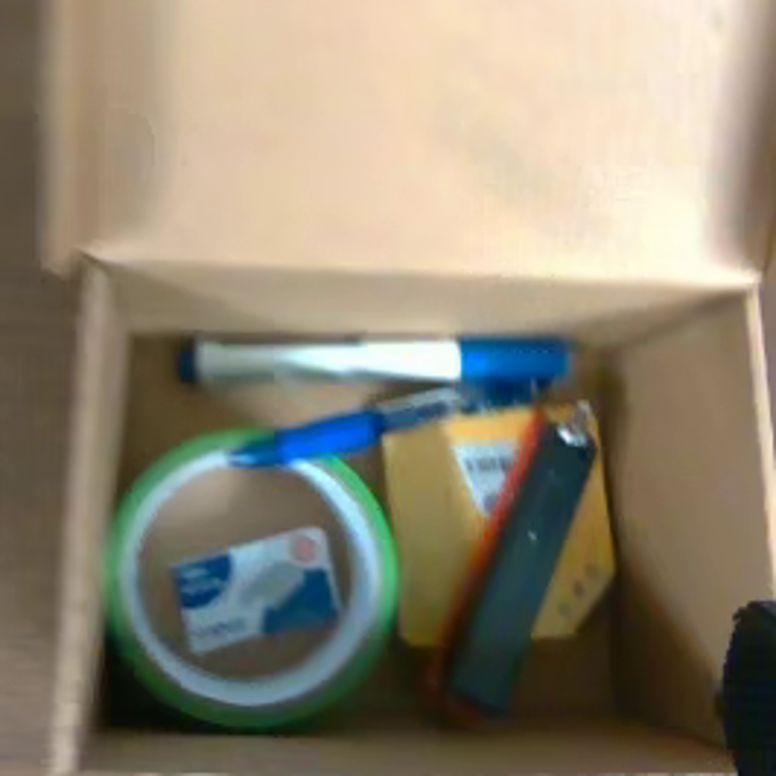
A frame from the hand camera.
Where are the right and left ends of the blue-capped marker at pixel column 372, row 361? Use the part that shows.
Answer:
column 573, row 360 and column 179, row 361
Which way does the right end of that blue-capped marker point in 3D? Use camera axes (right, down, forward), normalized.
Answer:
x=1.00, y=0.00, z=0.06
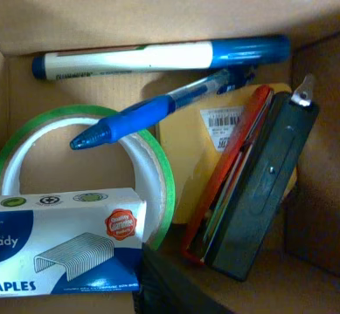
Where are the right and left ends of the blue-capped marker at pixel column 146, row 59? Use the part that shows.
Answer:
column 290, row 48 and column 32, row 67
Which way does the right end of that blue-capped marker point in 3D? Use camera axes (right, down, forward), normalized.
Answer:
x=0.98, y=-0.02, z=0.18
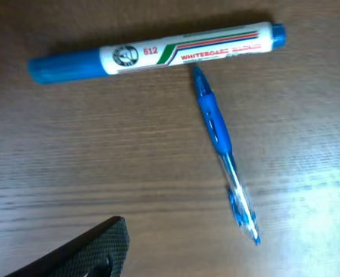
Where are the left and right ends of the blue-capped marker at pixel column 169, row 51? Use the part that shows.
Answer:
column 30, row 74 and column 285, row 32
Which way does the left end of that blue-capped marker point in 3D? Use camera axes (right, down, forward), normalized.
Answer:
x=-0.96, y=0.17, z=0.23
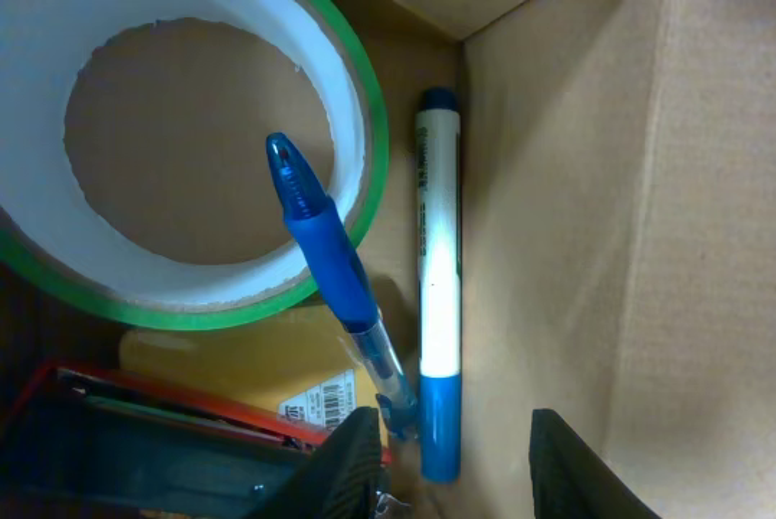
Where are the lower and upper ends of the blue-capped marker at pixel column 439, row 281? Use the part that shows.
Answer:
column 443, row 482 and column 436, row 88
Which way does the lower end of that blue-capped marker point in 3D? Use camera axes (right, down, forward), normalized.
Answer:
x=0.02, y=1.00, z=0.00
